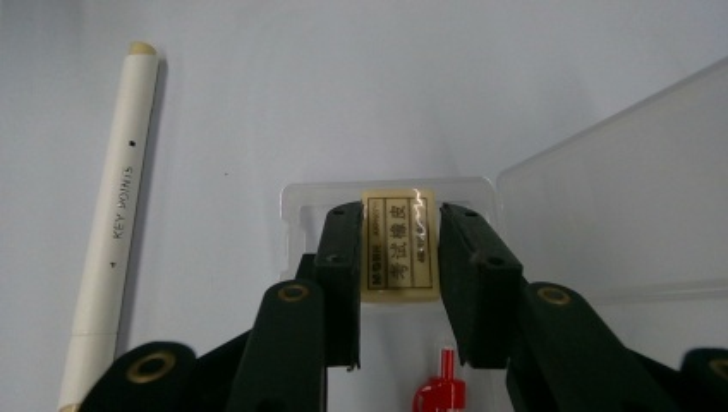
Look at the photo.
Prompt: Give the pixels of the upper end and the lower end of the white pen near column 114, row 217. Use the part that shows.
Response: column 144, row 44 and column 80, row 409

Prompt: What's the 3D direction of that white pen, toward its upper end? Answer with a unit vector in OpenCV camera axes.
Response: (-0.03, -0.96, 0.29)

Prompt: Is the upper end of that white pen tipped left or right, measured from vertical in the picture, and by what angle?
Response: Right by 10°

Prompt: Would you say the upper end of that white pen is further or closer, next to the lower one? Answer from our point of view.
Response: Further

